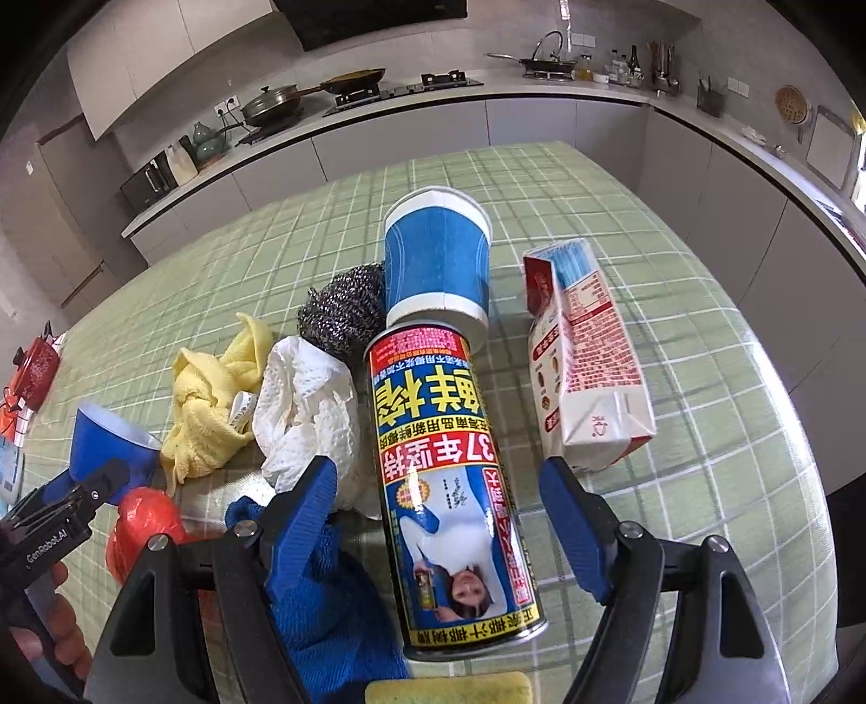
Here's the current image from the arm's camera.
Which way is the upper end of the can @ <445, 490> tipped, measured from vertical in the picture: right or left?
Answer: Left.
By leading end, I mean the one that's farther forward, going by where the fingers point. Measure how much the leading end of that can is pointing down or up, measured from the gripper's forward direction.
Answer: 41° up.
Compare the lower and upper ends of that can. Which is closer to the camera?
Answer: Lower.
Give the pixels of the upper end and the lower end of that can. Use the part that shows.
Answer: <414, 322> and <478, 654>
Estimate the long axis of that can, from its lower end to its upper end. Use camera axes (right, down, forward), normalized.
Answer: [-0.16, -0.78, 0.61]
